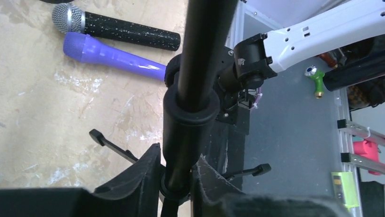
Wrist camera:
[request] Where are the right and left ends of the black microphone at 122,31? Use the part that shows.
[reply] 180,43 and 52,16
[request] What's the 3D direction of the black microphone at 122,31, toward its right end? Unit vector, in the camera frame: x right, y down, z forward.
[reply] x=0.84, y=0.02, z=0.54
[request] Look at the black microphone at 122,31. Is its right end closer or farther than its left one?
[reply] farther
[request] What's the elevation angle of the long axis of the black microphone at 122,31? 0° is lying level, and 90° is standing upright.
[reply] 5°
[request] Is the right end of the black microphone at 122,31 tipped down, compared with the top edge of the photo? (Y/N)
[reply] Y
